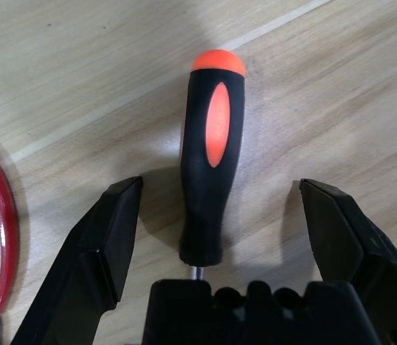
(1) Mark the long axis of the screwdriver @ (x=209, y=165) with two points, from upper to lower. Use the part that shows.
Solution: (x=217, y=49) and (x=200, y=279)
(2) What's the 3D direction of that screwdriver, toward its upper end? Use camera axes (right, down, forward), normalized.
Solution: [0.07, -0.99, -0.12]
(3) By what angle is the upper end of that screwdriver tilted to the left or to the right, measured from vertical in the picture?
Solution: Right by 4 deg
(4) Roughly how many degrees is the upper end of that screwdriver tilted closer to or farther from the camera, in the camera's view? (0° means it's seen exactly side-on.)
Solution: Closer by 6 deg
